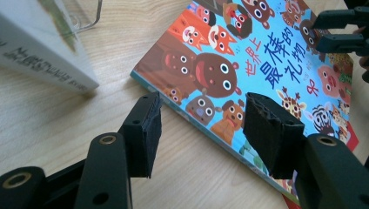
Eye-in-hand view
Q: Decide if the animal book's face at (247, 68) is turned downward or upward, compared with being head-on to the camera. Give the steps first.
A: Normal (right, down, forward): [0.45, -0.23, -0.86]
Result: Upward
